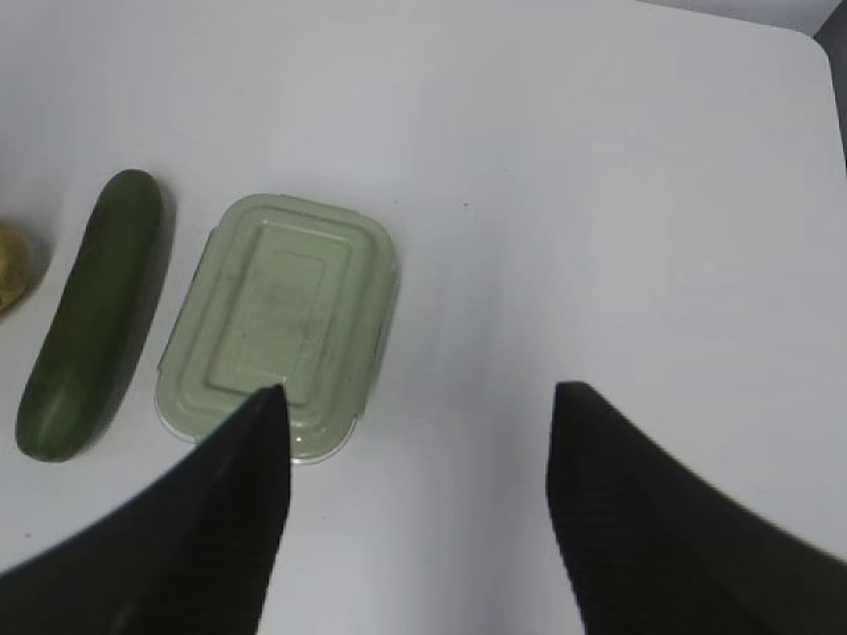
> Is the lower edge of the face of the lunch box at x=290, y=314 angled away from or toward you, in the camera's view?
toward
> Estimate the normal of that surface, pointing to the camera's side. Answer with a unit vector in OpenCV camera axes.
[0.11, -0.34, -0.93]
